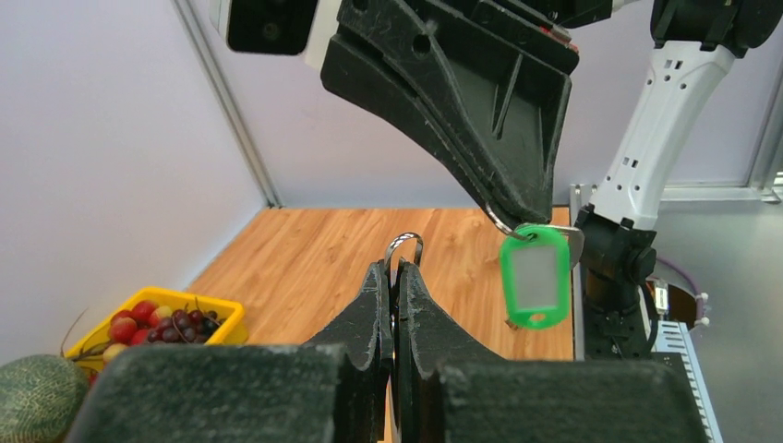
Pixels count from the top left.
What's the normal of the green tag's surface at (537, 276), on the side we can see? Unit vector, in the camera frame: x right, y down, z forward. [-0.34, 0.32, -0.88]
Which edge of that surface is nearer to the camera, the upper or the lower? upper
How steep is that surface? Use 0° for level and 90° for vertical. 73 degrees
